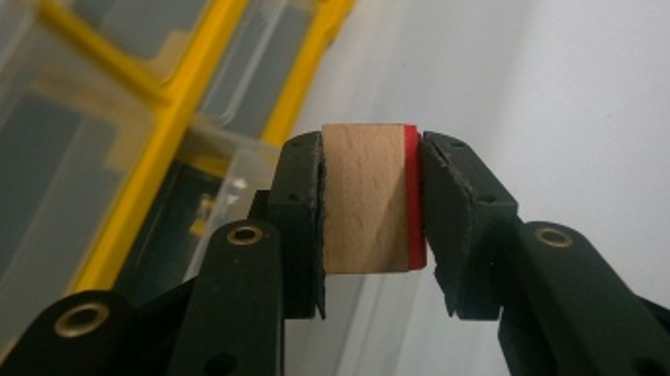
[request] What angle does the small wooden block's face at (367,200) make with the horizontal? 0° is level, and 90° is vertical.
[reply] 15 deg.
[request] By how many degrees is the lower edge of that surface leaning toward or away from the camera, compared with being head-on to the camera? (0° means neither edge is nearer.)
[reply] Toward by 1 deg.
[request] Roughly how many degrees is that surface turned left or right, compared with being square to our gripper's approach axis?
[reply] Right by 1 deg.
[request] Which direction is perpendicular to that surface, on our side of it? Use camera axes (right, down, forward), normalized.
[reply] x=0.02, y=-0.04, z=-1.00
